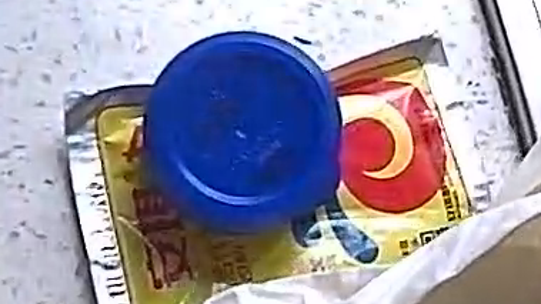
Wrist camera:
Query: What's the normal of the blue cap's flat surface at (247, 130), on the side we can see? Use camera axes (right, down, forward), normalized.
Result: (0.09, -0.12, -0.99)
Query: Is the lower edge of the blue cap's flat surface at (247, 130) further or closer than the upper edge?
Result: Closer.
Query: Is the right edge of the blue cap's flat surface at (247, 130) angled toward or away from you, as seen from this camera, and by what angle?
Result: Away from me by 4°.
